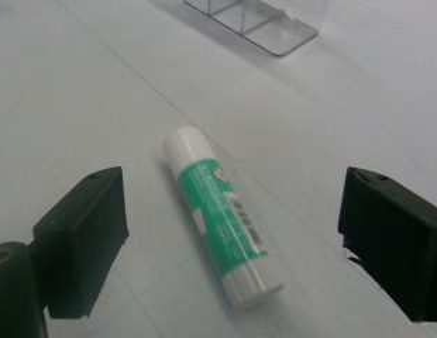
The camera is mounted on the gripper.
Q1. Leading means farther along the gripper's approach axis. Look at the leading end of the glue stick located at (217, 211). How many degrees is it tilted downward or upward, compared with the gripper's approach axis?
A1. up by 39°

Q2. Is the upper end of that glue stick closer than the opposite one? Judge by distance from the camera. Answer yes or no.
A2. no

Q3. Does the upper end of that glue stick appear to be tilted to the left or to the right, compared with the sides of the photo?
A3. left

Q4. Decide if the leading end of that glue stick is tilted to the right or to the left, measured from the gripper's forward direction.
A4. left

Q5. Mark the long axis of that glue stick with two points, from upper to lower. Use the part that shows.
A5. (179, 128) and (258, 300)

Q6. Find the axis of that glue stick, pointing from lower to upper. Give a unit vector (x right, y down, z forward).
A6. [-0.39, -0.78, 0.48]

